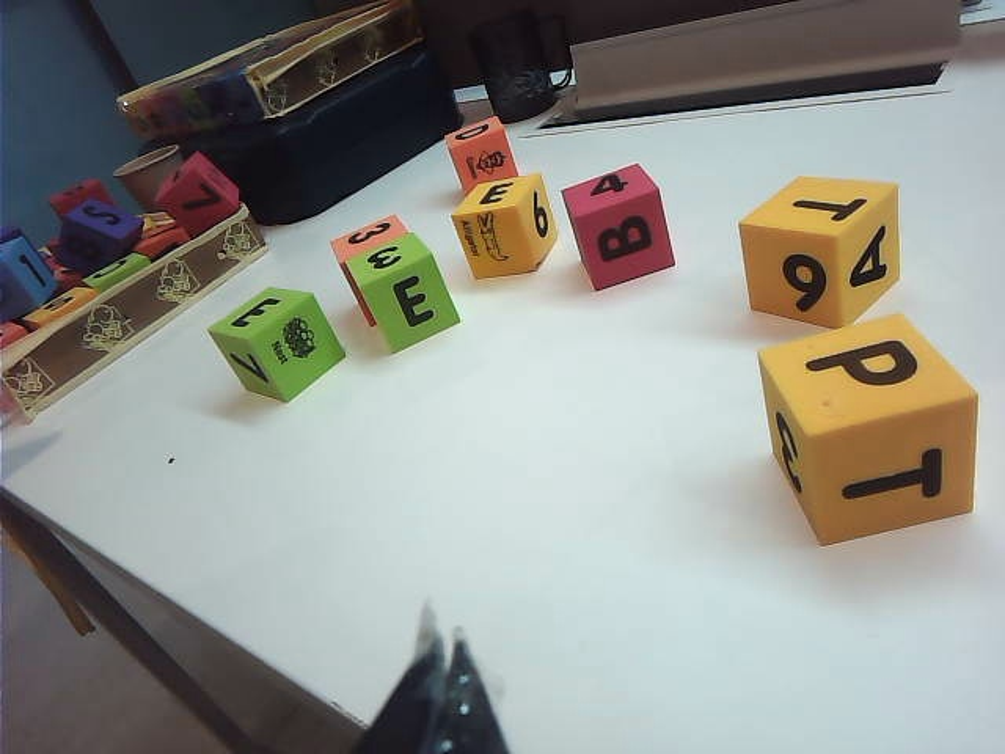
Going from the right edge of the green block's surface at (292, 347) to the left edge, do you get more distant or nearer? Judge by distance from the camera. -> Nearer.
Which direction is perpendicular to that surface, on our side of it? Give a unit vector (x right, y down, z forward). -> (0.74, 0.12, -0.66)
